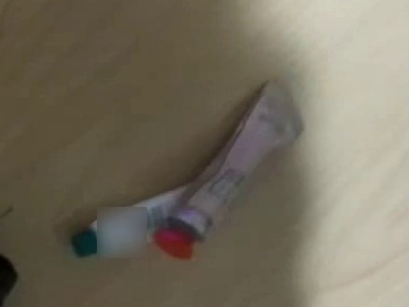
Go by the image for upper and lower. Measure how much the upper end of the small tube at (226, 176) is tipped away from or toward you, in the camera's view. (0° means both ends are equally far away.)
away by 27°
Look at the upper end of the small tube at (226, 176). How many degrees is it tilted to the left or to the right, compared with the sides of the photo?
right by 39°
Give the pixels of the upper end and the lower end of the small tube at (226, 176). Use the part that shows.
(294, 92) and (165, 251)
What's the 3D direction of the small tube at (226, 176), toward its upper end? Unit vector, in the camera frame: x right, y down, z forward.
[0.52, -0.72, 0.46]
